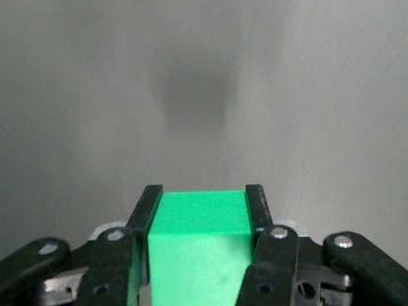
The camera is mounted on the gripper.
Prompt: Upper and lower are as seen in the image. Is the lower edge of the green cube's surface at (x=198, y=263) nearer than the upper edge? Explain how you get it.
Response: Normal (right, down, forward): (0.04, 0.35, -0.93)
Result: no

